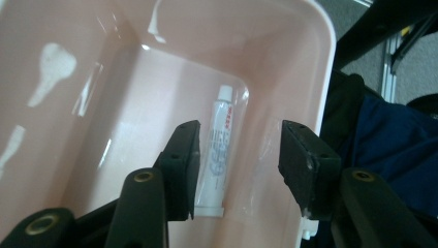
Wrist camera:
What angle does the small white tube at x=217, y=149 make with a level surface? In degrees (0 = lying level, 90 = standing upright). 1°
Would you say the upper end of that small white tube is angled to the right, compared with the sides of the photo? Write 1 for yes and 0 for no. 1
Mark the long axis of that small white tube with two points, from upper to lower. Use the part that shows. x=227, y=85 and x=207, y=217
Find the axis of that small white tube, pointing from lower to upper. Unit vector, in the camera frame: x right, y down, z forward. x=0.15, y=-0.98, z=0.14
